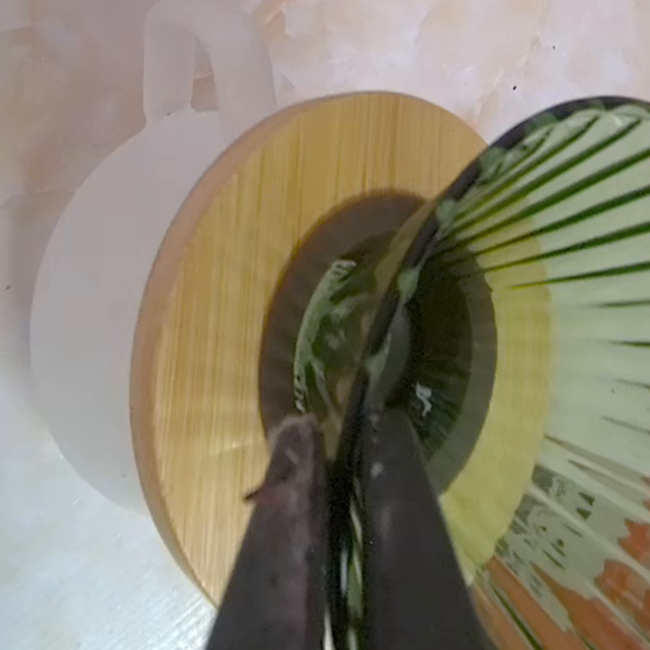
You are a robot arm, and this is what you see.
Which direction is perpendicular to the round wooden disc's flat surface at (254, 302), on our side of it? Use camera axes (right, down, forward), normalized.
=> (0.56, 0.16, -0.81)
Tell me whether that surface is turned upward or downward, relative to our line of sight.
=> Downward.
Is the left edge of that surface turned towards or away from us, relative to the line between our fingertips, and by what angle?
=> Towards us by 34 degrees.
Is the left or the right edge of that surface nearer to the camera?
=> The left edge.
